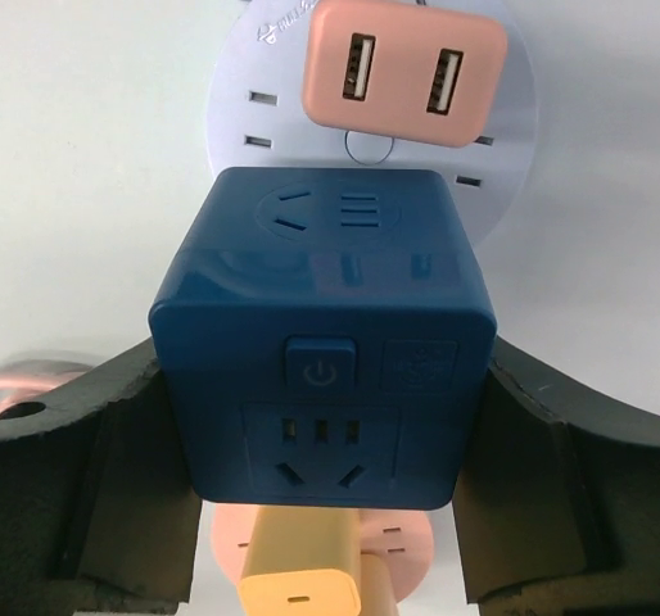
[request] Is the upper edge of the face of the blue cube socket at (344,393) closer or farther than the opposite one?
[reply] Closer.
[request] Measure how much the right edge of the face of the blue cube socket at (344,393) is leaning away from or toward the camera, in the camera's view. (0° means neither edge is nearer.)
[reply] 3° toward.
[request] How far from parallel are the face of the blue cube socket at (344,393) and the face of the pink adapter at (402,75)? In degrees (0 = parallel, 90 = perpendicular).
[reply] 3°.
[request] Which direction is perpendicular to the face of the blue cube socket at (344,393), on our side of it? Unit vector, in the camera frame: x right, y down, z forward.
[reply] [-0.07, 0.53, -0.85]
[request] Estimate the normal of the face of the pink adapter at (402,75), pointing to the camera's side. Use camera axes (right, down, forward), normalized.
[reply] [-0.03, 0.55, -0.83]
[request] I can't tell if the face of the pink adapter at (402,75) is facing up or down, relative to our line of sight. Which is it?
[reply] Down.
